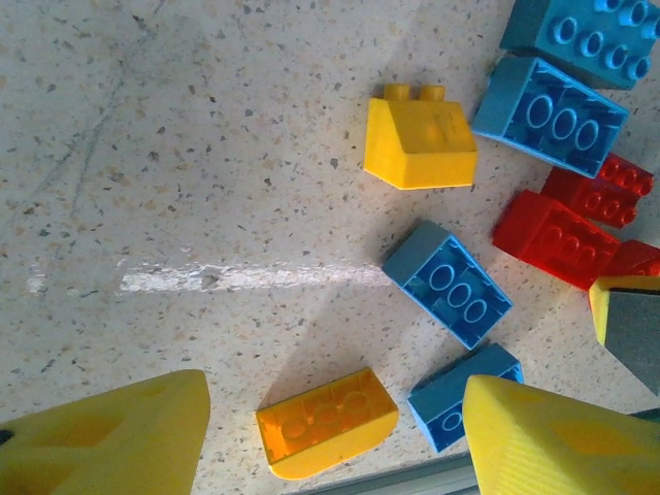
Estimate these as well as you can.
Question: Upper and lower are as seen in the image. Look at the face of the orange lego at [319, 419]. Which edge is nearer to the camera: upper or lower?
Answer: The lower edge

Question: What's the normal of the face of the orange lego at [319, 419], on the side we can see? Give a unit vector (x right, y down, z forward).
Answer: (-0.15, -0.86, -0.49)

